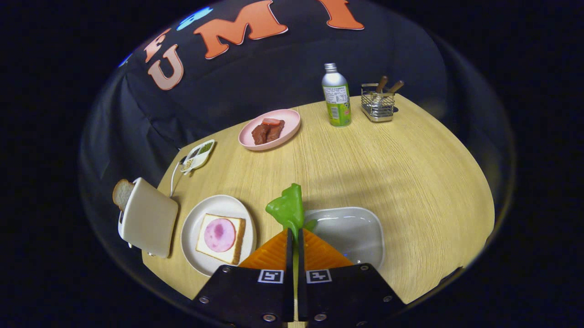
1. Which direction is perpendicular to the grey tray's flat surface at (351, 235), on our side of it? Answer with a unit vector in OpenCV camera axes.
(-0.33, -0.61, -0.72)
